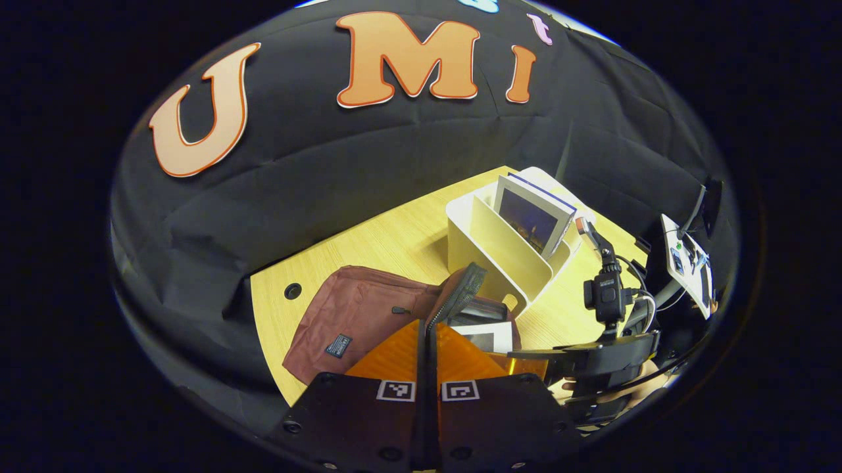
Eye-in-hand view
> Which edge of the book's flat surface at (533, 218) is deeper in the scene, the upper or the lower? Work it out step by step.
Normal (right, down, forward): [-0.84, 0.42, -0.35]
Result: the lower edge
